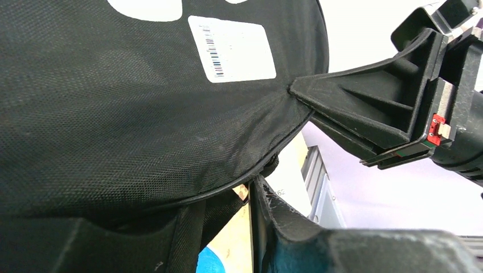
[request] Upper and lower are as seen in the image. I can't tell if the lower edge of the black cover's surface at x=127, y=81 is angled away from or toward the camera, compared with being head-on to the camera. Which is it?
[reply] toward the camera
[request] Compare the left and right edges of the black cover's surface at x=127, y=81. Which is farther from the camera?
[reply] the right edge
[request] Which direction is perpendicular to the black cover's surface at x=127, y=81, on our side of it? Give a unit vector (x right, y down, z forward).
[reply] [0.66, -0.27, -0.70]
